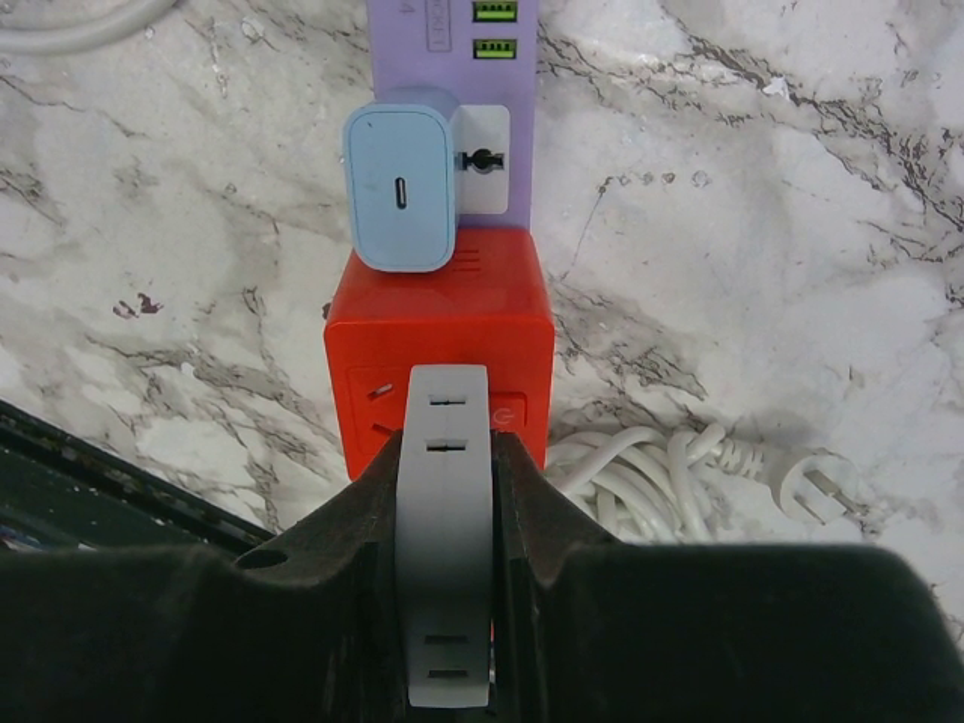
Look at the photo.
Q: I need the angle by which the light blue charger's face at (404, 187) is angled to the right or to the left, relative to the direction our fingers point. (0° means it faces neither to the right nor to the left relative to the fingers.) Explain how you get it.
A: Normal (right, down, forward): [-0.02, 0.49, -0.87]
Fingers: [0.00, -0.76, 0.65]
Result: 0 deg
